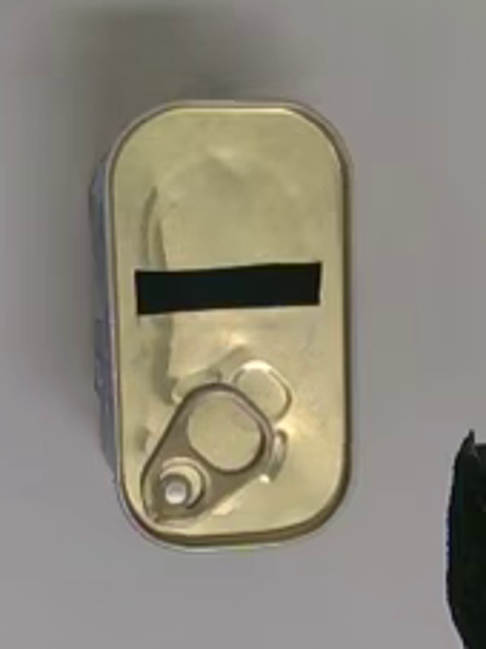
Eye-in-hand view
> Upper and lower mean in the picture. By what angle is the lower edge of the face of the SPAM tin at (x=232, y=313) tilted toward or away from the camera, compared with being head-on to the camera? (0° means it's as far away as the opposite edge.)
away by 3 degrees
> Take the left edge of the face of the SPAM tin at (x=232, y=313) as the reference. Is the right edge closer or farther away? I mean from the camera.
farther away
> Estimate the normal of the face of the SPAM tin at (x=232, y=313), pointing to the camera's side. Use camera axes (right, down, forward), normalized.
[0.24, 0.06, -0.97]
